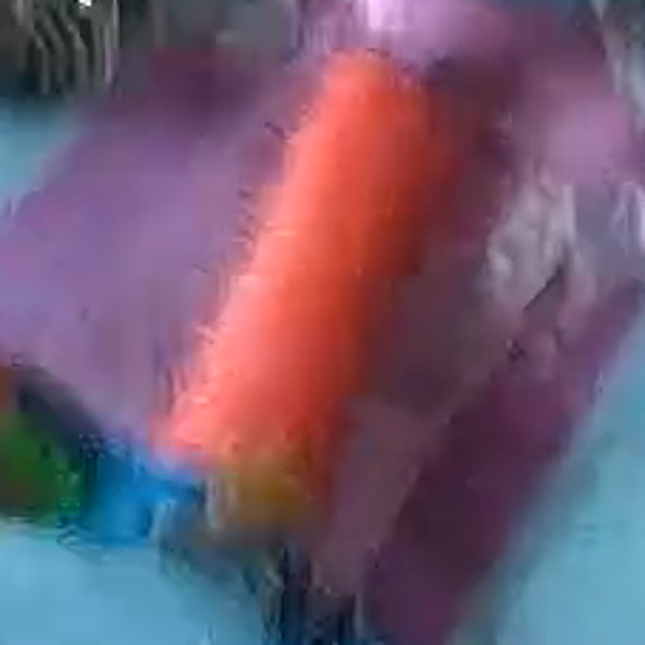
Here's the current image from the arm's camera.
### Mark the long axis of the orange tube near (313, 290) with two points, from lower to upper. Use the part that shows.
(216, 516) and (408, 63)

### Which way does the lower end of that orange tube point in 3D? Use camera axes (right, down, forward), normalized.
x=-0.32, y=0.77, z=-0.55

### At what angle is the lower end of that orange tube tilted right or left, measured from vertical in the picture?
23° left.

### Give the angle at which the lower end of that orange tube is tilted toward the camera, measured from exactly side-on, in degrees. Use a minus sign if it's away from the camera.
34

